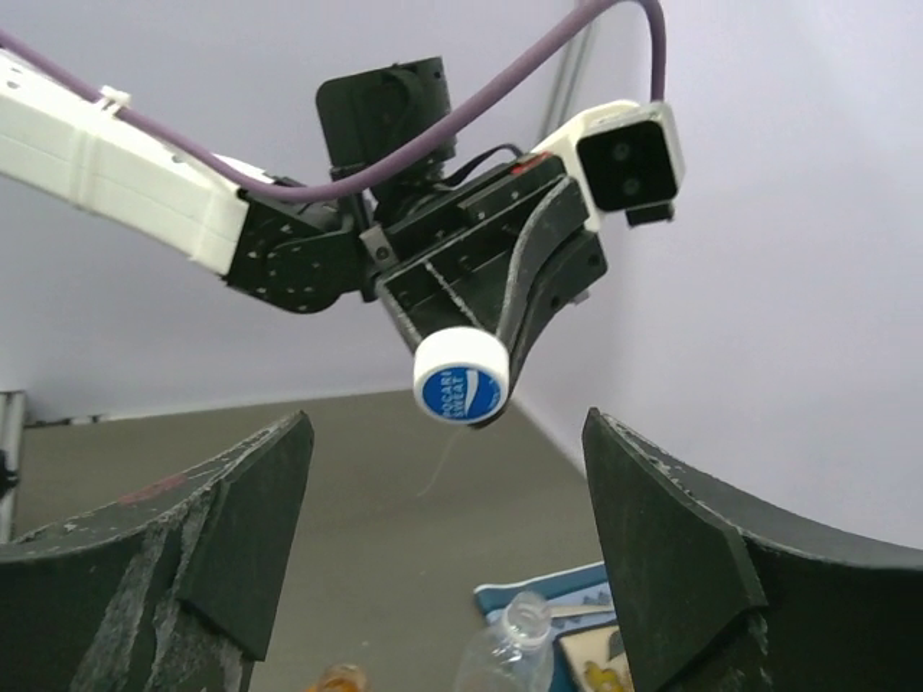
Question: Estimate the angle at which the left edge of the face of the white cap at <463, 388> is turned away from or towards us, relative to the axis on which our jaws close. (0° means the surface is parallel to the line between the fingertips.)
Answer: 4 deg towards us

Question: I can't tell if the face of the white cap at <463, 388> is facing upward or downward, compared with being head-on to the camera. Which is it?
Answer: downward

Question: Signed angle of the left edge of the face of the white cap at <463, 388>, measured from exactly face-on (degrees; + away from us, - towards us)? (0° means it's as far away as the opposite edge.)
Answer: -7

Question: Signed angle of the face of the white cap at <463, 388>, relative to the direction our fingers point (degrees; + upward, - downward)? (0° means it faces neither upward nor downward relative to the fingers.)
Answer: 6

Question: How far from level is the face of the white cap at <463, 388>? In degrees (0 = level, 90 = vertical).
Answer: 74 deg

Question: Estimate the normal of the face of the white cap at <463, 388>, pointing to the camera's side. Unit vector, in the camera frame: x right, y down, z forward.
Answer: [0.08, 0.69, -0.72]

